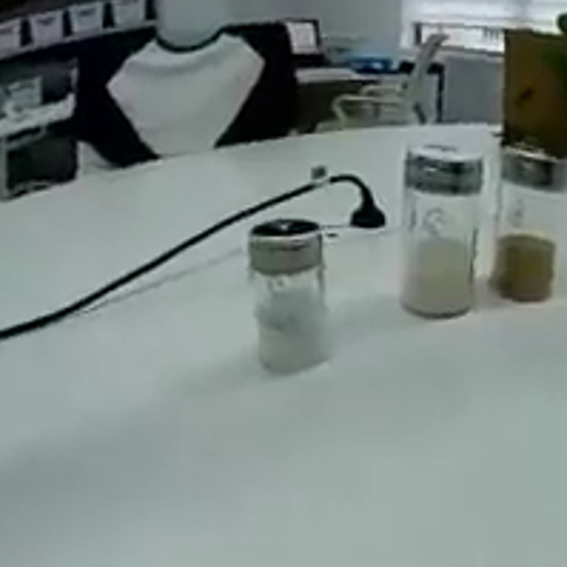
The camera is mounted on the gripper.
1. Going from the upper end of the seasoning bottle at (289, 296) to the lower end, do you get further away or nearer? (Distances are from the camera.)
Further away
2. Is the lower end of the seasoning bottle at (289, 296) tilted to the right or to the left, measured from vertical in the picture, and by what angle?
3 degrees to the right
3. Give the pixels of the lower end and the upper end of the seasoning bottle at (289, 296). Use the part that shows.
(294, 373) and (285, 220)
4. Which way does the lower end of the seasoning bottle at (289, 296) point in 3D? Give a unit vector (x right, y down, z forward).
[0.07, 0.93, 0.37]
